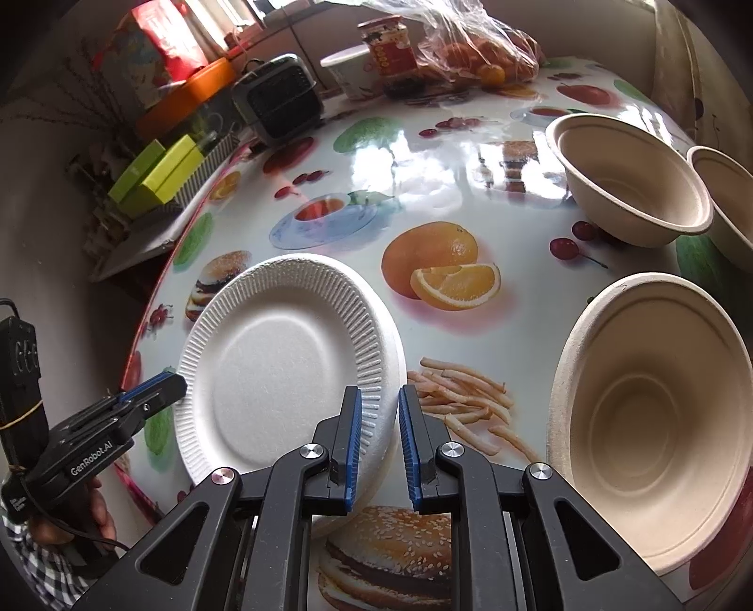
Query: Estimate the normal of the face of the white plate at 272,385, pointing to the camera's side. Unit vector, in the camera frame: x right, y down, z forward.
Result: [-0.34, -0.40, -0.85]
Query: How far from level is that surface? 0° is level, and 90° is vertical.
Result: 5 deg.
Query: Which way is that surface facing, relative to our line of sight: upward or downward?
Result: Upward.
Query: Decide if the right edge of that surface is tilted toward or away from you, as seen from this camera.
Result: Toward me.
